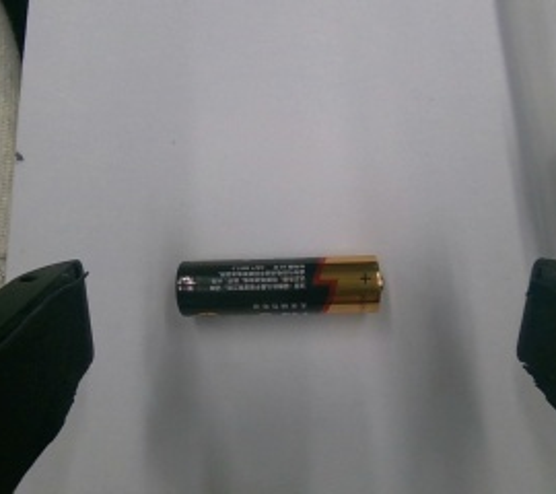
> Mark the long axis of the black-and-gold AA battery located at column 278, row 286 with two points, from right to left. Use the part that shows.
column 382, row 283 and column 176, row 289
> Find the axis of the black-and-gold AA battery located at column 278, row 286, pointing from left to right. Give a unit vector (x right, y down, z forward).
x=1.00, y=-0.03, z=-0.04
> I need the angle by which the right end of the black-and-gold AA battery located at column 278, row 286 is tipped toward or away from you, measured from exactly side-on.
3 degrees toward
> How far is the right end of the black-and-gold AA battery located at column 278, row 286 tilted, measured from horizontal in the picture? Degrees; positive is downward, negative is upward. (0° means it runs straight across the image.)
-2
